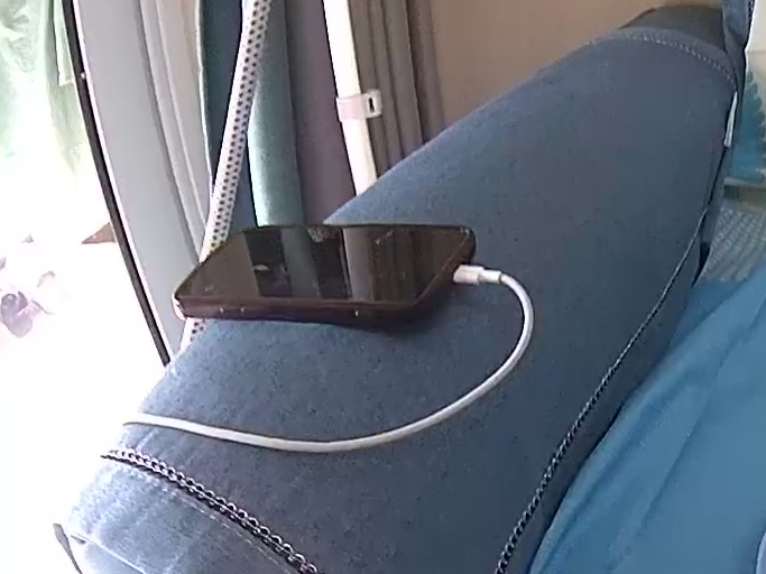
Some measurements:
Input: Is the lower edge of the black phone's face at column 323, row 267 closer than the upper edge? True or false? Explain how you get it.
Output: Normal (right, down, forward): x=-0.21, y=-0.84, z=-0.50
Result: True
